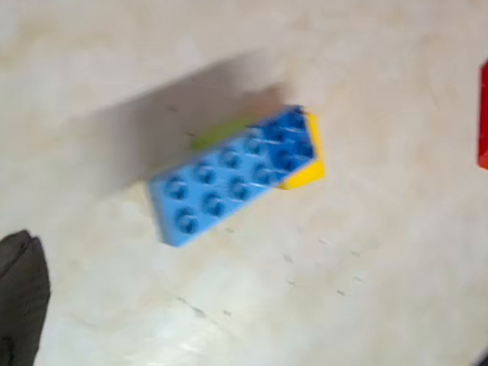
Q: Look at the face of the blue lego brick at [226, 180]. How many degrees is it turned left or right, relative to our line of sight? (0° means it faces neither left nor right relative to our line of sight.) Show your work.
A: Normal (right, down, forward): (0.52, 0.08, -0.85)
Result: right by 30 degrees
